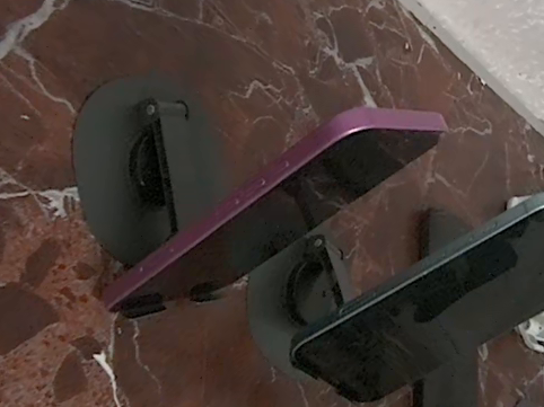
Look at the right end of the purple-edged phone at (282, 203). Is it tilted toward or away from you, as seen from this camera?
Toward me
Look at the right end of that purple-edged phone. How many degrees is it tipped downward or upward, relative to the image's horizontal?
35 degrees upward
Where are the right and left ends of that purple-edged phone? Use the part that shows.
(432, 99) and (114, 320)
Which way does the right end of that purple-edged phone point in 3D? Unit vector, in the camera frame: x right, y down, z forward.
(0.68, -0.44, -0.58)
